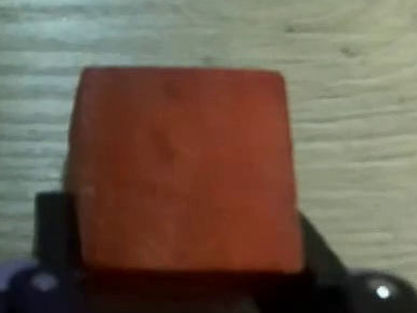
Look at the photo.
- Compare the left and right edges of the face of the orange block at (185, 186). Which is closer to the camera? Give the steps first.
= Normal (right, down, forward): x=0.23, y=-0.39, z=-0.89
Result: the left edge
